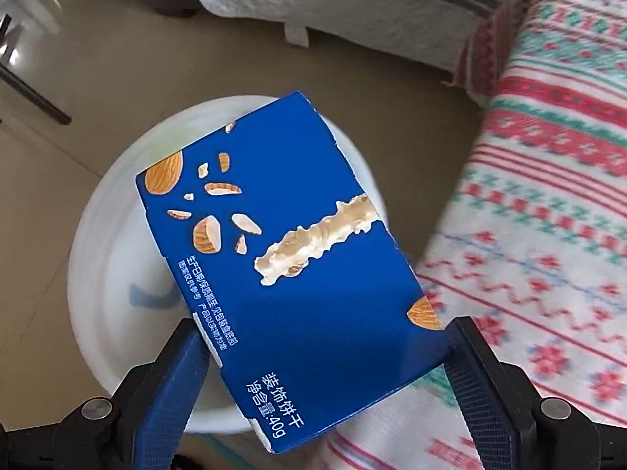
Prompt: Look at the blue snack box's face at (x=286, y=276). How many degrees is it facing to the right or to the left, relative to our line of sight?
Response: 6° left.

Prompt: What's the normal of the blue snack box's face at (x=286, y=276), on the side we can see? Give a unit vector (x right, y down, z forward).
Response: [-0.03, -0.21, -0.98]

